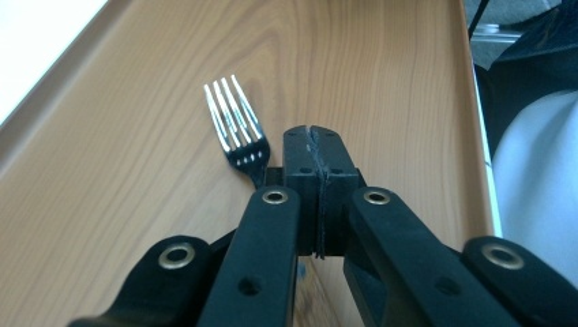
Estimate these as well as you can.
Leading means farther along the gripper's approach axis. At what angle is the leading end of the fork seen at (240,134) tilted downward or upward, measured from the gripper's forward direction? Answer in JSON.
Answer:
{"direction": "up", "degrees": 35}
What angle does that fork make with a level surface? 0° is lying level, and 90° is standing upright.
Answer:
5°
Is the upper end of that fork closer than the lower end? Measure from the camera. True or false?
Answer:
False
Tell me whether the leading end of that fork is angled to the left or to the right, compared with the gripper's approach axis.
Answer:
Left
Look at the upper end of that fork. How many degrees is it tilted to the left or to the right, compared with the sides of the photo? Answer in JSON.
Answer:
{"direction": "left", "degrees": 25}
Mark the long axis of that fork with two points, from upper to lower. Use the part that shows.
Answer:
(215,80) and (263,184)
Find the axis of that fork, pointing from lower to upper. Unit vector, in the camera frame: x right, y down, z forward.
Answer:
[-0.40, -0.72, 0.56]
